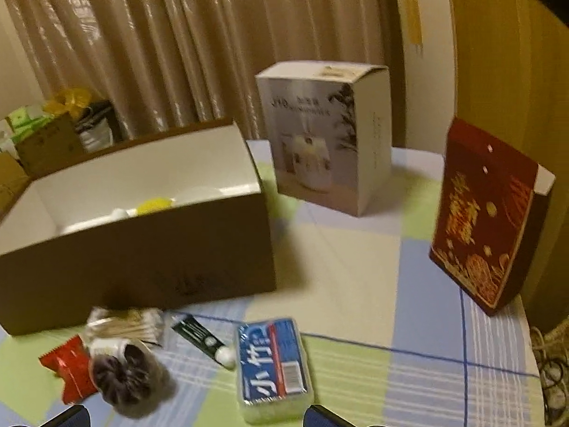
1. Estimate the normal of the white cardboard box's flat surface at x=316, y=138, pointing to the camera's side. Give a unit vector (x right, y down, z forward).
[-0.56, 0.49, -0.67]
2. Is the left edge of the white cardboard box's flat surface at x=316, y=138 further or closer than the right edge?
Further.
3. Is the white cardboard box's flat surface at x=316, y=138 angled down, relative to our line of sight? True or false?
True.
